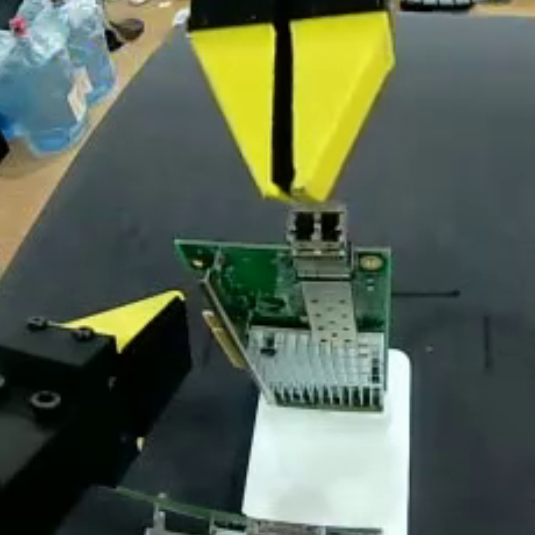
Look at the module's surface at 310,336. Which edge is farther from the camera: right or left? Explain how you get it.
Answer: Normal (right, down, forward): [-0.18, 0.81, -0.55]
Result: The left edge.
